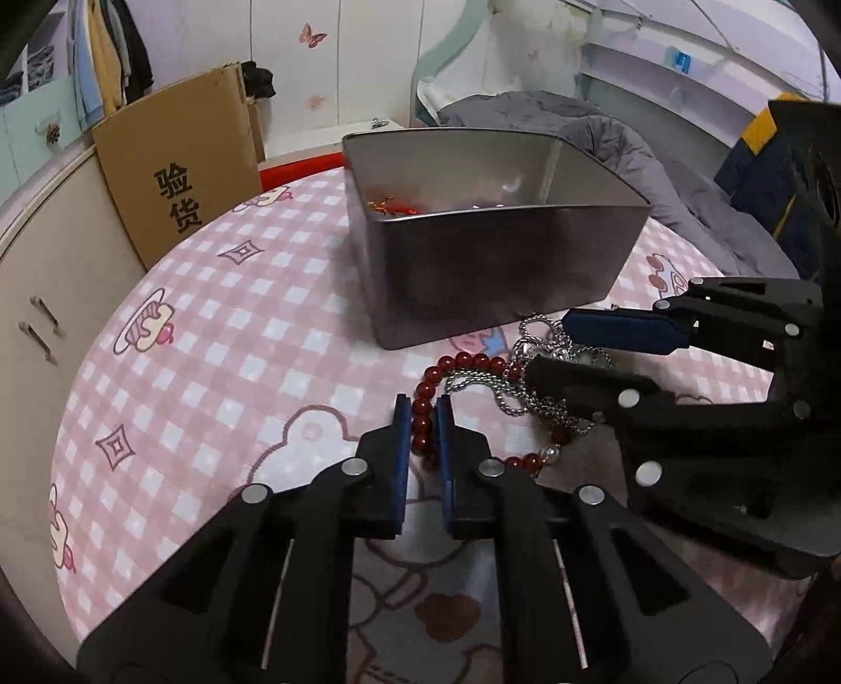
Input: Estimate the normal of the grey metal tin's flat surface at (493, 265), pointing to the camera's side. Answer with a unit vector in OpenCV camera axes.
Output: [0.29, 0.78, -0.55]
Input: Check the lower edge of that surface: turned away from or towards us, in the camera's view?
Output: Away.
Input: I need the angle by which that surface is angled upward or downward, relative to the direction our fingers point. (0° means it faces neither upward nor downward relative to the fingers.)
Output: Down by 36 degrees.
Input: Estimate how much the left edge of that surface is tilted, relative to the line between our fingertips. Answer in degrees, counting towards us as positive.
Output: 17
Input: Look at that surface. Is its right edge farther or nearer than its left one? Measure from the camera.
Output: Farther.
